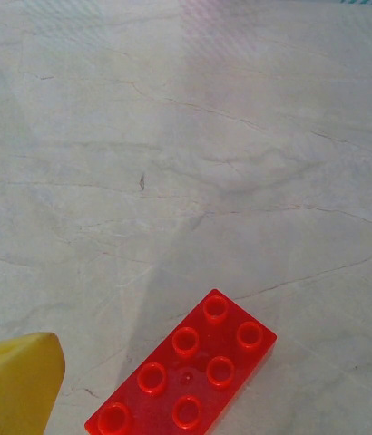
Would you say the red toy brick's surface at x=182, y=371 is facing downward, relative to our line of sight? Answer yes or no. No
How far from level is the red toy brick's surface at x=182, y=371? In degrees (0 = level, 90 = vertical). 3°
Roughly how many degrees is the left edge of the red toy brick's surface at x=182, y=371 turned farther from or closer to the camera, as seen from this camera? Farther from the camera by 3°
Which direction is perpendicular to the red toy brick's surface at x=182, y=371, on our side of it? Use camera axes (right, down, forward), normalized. (-0.03, -0.60, -0.80)
